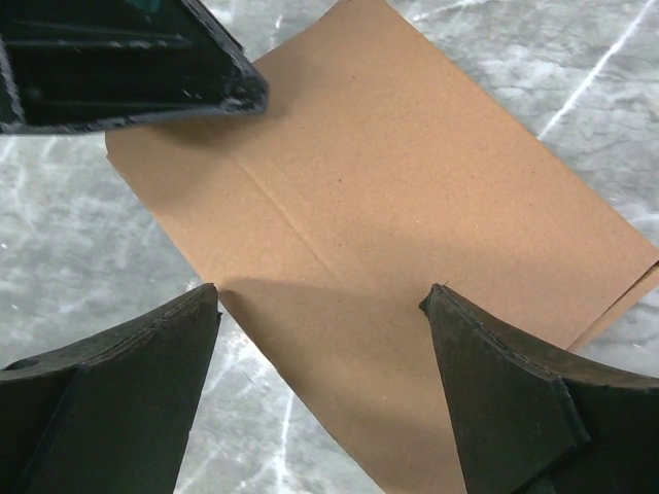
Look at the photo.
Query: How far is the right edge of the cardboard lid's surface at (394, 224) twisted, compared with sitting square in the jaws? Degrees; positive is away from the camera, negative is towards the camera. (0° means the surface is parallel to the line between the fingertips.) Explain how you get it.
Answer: Normal (right, down, forward): (-0.01, -0.23, -0.97)
Line between the fingertips: (1.00, 0.00, -0.03)
Result: 1
